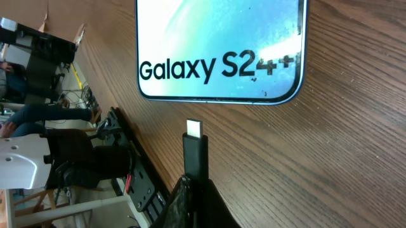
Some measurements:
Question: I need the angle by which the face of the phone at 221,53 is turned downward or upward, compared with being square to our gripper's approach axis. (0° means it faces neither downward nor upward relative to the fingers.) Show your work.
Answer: Normal (right, down, forward): (-0.52, 0.06, -0.85)
Fingers: (0.00, -0.42, 0.91)
Result: 20° up

